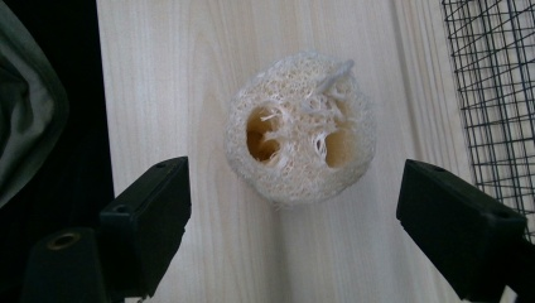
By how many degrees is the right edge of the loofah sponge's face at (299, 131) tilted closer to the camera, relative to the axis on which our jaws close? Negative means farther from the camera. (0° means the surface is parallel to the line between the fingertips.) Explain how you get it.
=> Normal (right, down, forward): [0.01, 0.08, -1.00]
Line between the fingertips: [1.00, 0.01, 0.01]
Result: 0
